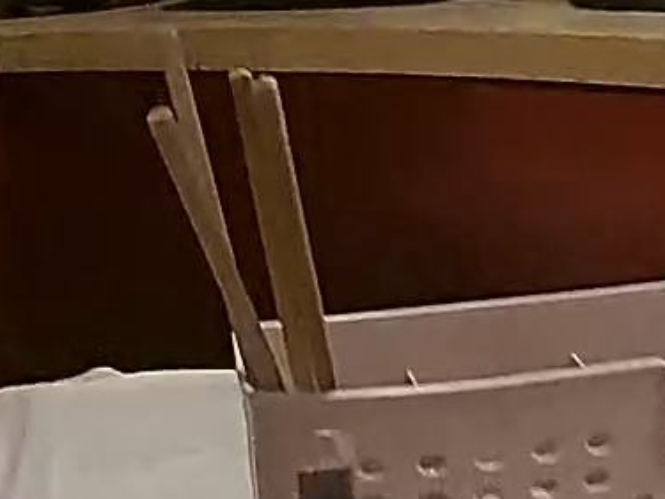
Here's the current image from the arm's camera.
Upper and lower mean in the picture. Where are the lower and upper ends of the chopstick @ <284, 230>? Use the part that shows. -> <316, 393> and <252, 68>
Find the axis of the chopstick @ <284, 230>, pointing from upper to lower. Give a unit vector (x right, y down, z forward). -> x=0.15, y=0.85, z=0.50
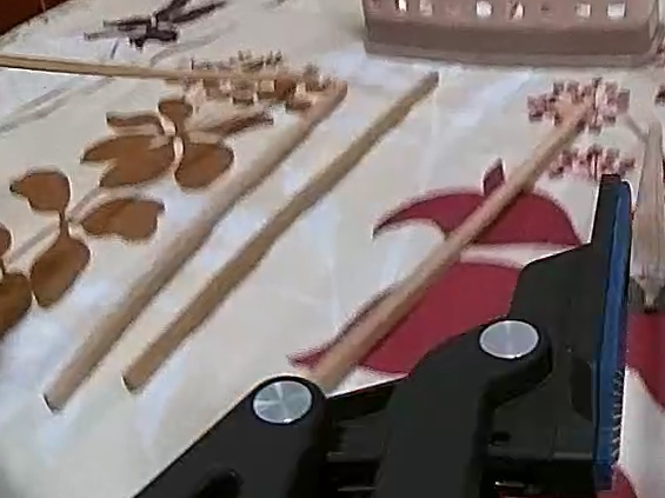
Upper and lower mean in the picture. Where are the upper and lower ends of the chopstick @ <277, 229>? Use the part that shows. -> <437, 73> and <126, 387>
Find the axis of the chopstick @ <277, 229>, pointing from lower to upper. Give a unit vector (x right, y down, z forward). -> x=0.55, y=-0.61, z=0.57
